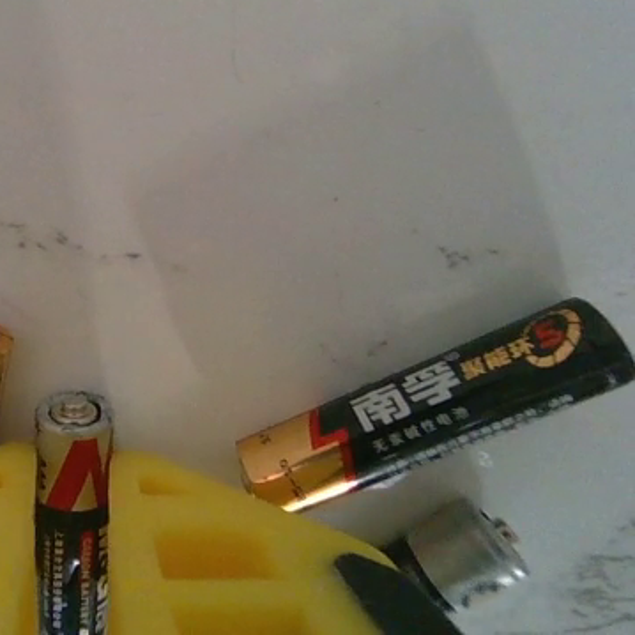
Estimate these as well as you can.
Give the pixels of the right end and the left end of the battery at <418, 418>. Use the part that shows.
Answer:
<620, 337> and <245, 487>
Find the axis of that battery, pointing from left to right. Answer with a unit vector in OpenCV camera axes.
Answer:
[0.90, -0.44, 0.02]
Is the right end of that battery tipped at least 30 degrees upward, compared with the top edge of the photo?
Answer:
No.
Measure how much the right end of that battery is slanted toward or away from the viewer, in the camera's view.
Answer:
Away from the viewer by 5 degrees.
